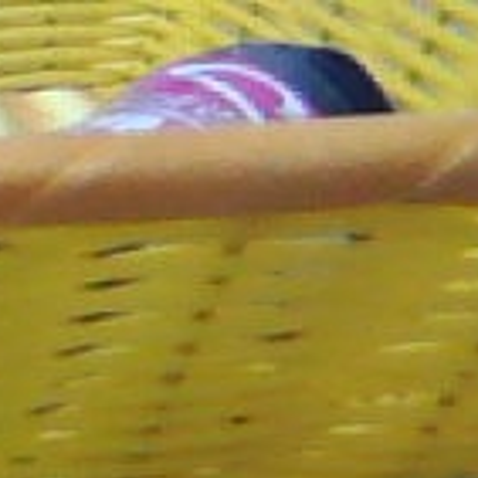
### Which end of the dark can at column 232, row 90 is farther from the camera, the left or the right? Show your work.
Ends: right column 393, row 70; left column 79, row 108
Axis, left to right (right, down, forward): (0.80, -0.08, 0.60)
Result: Right

